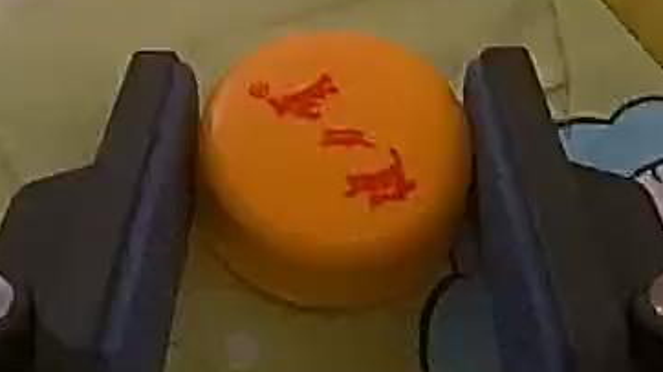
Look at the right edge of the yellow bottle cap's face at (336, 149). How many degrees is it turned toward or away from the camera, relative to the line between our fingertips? 0 degrees
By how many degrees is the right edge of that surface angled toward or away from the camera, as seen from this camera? away by 1 degree
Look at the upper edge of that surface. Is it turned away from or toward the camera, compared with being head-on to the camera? away
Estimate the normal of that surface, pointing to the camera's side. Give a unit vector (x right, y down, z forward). (0.01, -0.43, -0.90)
